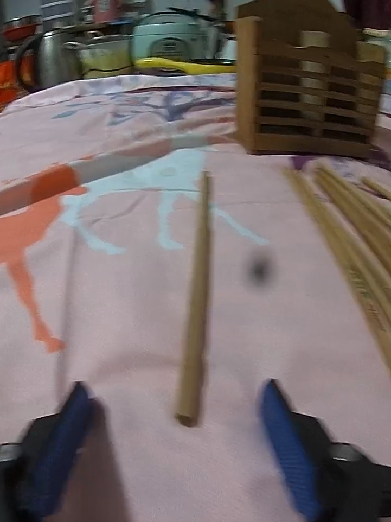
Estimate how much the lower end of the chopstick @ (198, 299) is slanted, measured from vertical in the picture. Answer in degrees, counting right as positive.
-4
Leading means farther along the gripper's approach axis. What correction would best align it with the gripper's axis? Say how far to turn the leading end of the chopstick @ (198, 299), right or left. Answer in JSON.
{"turn": "left", "degrees": 7}
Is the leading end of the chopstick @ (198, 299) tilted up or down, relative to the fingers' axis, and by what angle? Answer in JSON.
{"direction": "up", "degrees": 31}
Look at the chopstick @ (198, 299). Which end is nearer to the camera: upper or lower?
the lower end
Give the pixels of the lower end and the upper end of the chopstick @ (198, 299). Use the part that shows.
(188, 426) and (206, 171)
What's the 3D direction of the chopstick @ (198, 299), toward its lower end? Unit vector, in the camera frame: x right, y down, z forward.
x=-0.06, y=0.63, z=-0.78
